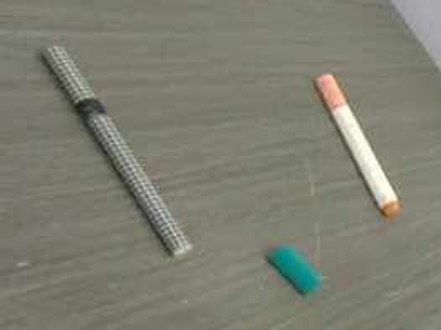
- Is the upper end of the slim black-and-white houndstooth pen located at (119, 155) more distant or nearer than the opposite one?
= More distant
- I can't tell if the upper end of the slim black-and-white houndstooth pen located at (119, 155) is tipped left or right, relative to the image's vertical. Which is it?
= Left
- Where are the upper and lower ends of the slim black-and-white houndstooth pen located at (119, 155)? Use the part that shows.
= (49, 46) and (182, 253)
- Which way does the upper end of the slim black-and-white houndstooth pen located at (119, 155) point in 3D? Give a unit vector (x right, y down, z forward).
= x=-0.43, y=-0.82, z=0.39
